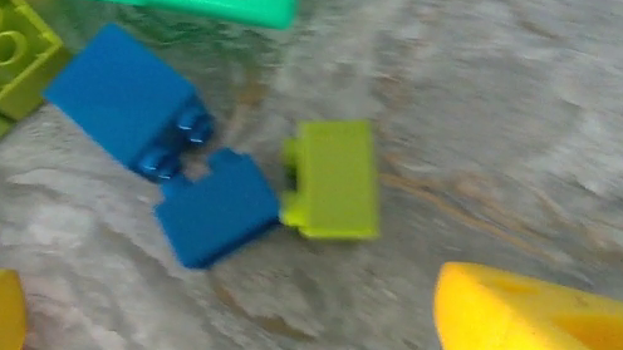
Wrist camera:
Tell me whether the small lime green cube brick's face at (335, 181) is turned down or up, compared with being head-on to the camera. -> up
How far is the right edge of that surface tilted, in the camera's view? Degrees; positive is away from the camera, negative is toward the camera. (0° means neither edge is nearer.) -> 4
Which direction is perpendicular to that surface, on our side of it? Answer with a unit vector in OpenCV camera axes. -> [0.03, -0.17, -0.98]
